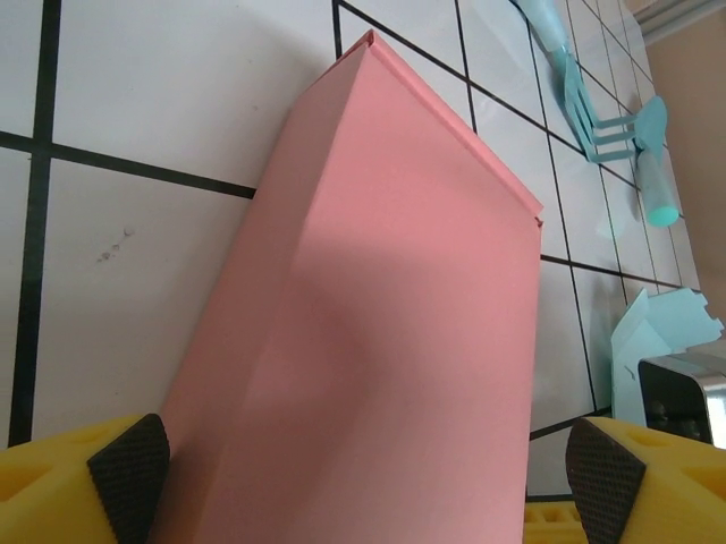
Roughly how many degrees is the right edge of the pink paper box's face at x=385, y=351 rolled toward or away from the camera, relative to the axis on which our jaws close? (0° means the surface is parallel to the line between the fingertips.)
41 degrees away from the camera
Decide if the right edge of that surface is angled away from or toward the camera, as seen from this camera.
away from the camera
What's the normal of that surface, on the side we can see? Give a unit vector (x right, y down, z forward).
x=0.65, y=-0.22, z=-0.73
